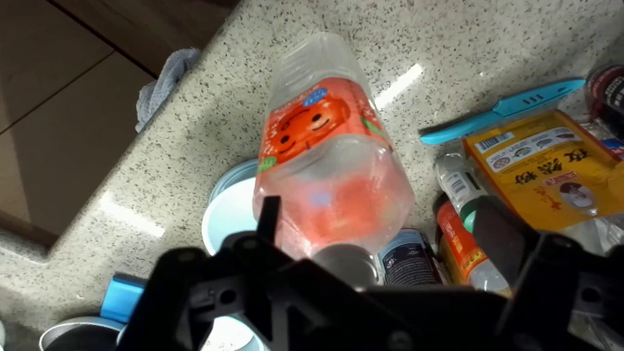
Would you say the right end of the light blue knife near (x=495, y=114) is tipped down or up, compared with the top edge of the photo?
Up.
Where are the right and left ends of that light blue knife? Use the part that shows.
(x=584, y=78) and (x=423, y=144)
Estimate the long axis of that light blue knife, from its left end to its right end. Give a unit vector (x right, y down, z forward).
(0.91, -0.38, -0.18)
